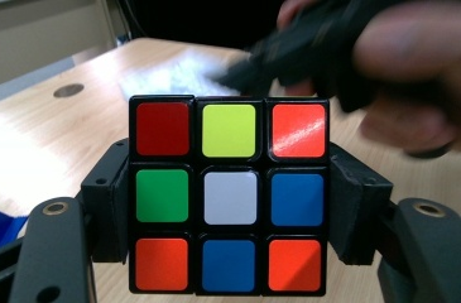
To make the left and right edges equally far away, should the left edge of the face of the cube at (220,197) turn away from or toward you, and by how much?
Turn it 4 degrees away from me.

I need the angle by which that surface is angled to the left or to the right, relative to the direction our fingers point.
2 degrees left.

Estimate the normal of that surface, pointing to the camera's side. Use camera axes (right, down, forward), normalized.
(0.11, 0.02, -0.99)

